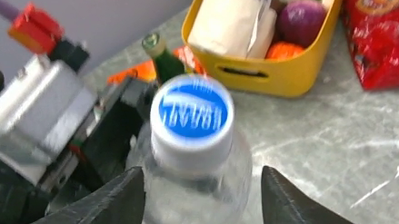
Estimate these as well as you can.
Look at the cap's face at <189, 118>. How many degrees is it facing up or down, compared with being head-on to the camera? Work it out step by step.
Normal (right, down, forward): x=0.03, y=-0.40, z=-0.92
Result: 23 degrees up
